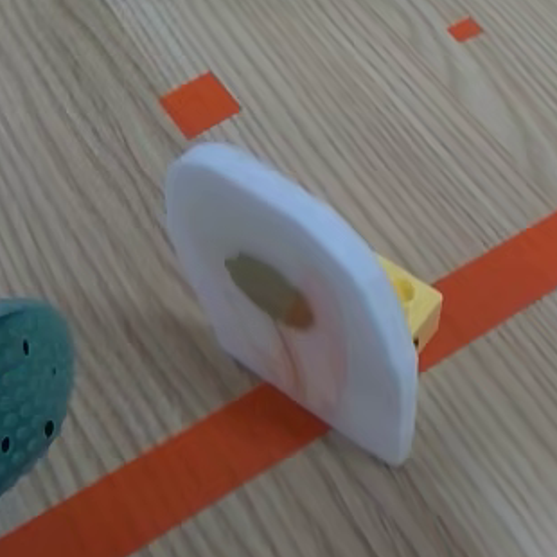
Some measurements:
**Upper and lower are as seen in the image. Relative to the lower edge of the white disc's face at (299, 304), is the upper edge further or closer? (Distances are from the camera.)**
Closer

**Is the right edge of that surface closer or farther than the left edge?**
Closer

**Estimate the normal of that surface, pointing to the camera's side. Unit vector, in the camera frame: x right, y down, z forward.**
[-0.61, 0.70, -0.38]

